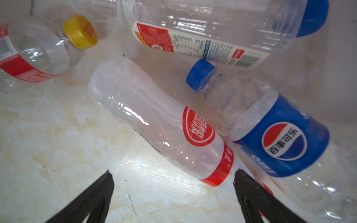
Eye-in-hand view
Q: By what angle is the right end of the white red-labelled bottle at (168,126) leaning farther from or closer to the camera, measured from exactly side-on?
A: 7 deg farther from the camera.
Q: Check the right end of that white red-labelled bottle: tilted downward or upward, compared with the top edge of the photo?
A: Downward.
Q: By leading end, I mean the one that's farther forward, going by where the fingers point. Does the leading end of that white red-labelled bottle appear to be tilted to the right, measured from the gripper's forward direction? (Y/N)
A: N
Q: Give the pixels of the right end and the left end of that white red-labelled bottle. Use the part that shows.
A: (245,188) and (97,68)
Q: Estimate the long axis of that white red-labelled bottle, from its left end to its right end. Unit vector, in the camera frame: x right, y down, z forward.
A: x=0.79, y=0.61, z=0.08
